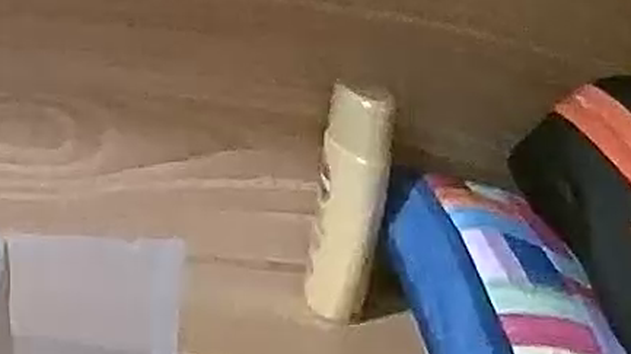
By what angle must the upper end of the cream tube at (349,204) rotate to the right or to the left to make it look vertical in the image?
turn it left by 9°
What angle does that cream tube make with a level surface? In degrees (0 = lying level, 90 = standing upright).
88°
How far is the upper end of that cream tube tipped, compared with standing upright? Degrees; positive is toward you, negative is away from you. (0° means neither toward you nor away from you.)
2
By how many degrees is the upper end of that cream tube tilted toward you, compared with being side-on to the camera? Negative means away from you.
25
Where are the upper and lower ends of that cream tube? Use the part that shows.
(366,88) and (328,319)
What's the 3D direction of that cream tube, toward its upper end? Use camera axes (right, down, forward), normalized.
x=0.15, y=-0.91, z=-0.39
